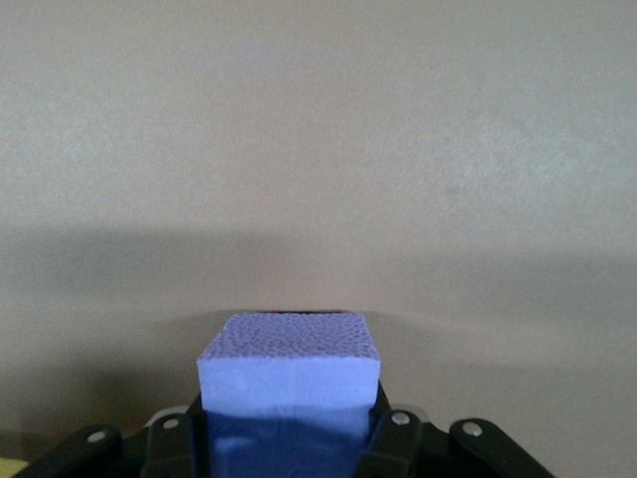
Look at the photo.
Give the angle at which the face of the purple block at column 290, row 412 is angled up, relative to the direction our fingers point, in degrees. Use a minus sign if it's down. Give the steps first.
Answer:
Normal (right, down, forward): [0.01, 0.22, -0.98]
Fingers: [0.00, -0.11, 0.99]
Result: -6
